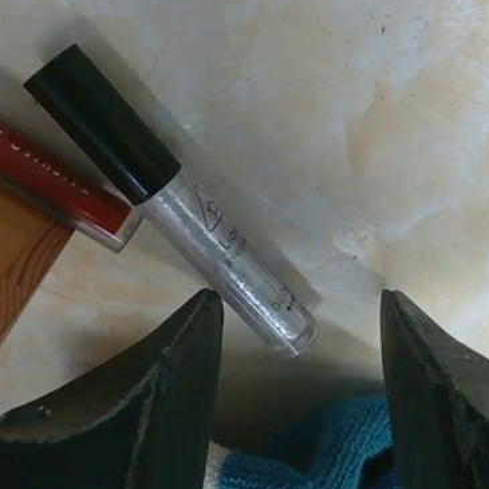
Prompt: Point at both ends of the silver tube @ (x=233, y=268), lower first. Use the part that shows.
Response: (x=308, y=347) and (x=159, y=188)

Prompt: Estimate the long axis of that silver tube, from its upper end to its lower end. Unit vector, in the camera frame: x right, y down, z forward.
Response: x=0.61, y=0.68, z=0.41

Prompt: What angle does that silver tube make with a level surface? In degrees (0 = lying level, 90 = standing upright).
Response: 2 deg

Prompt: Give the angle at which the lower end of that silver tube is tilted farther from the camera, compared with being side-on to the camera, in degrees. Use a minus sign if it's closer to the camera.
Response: 26

